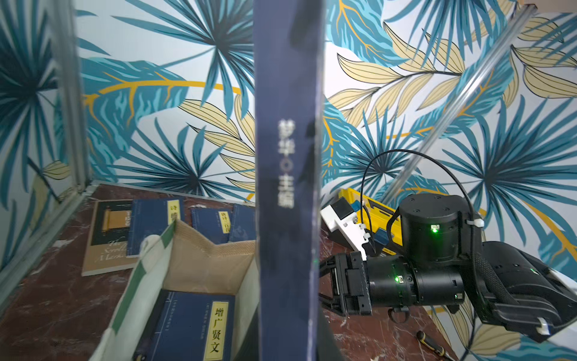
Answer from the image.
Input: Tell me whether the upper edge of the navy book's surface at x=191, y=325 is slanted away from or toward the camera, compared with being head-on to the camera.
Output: away from the camera
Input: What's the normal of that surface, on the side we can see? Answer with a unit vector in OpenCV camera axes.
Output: (0.29, -0.80, -0.52)
